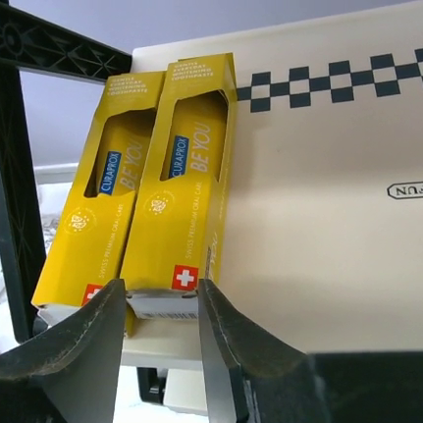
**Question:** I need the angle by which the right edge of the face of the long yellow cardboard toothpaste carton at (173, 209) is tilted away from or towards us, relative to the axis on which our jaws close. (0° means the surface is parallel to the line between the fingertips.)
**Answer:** Towards us by 12 deg

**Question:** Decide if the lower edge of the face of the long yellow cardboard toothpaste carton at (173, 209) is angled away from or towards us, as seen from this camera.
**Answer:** Towards us

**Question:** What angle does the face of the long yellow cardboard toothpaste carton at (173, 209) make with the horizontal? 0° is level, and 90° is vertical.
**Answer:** 3 deg

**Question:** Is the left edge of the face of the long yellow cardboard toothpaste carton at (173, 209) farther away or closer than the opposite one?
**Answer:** Farther away

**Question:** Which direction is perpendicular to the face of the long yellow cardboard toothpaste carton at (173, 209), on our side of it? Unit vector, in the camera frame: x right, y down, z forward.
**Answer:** x=-0.15, y=-0.60, z=-0.78

